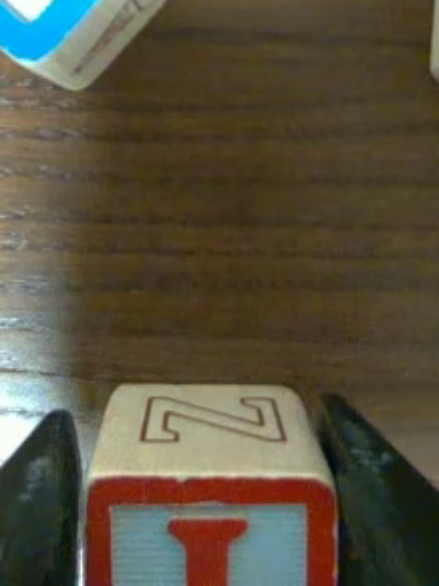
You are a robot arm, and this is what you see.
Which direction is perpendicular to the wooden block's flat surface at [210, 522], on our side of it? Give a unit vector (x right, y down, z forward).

(0.07, 0.12, -0.99)

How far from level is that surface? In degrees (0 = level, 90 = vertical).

5 degrees

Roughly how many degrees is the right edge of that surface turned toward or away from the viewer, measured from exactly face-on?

Away from the viewer by 3 degrees

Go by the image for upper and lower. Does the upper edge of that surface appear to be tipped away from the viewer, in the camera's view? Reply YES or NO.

NO

